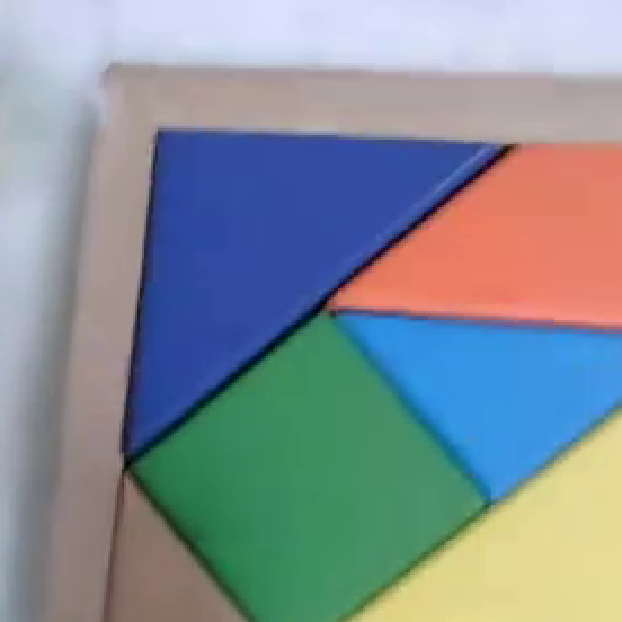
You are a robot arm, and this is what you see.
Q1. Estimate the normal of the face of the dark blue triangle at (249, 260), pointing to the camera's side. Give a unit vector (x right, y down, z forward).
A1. (0.05, -0.25, -0.97)

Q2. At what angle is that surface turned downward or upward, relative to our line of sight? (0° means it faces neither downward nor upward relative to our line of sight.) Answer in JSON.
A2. {"direction": "up", "degrees": 17}

